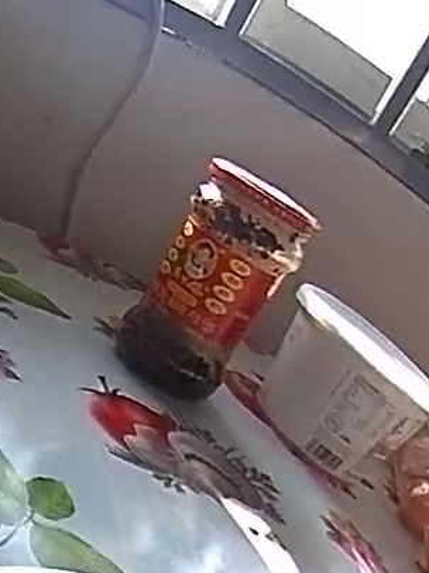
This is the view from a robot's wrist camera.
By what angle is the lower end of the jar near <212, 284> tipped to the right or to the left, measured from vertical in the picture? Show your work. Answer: Ends: lower <150, 383>; upper <272, 185>
Result: to the left by 32 degrees
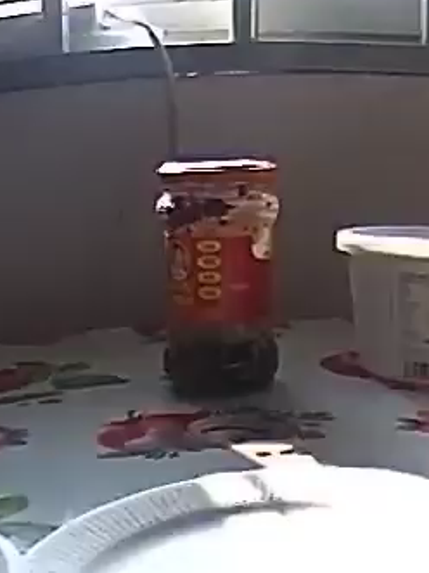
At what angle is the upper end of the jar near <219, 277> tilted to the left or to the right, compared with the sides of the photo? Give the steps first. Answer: Ends: upper <214, 159>; lower <225, 396>
Result: to the left by 3 degrees
